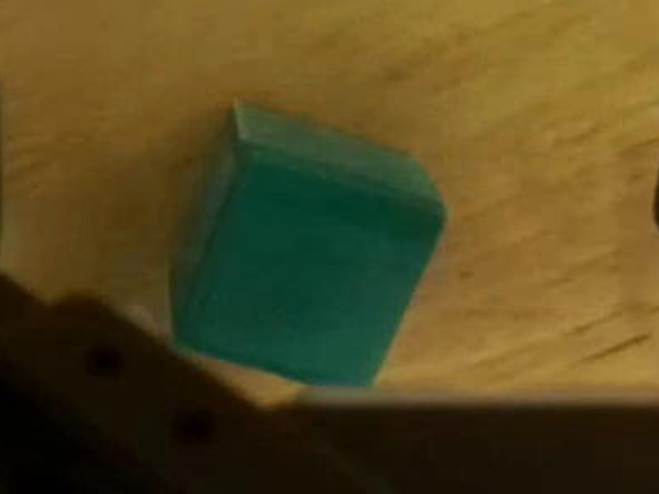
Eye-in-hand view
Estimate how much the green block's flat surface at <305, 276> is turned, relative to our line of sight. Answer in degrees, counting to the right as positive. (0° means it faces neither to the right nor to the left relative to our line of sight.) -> 8
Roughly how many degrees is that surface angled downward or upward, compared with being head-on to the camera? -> Down by 28 degrees.
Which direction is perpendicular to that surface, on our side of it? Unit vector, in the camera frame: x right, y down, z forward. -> [0.14, 0.44, -0.89]
